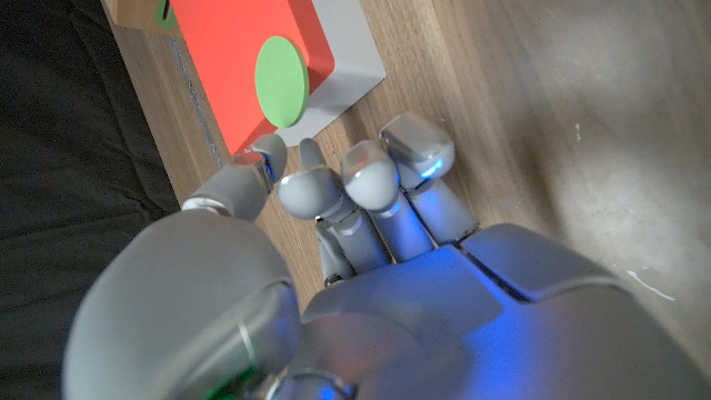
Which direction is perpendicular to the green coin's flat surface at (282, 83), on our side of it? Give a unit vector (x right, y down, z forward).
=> (-0.57, 0.24, -0.79)
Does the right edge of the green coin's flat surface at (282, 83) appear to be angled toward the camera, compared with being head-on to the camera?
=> yes
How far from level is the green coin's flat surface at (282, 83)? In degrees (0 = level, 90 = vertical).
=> 2 degrees
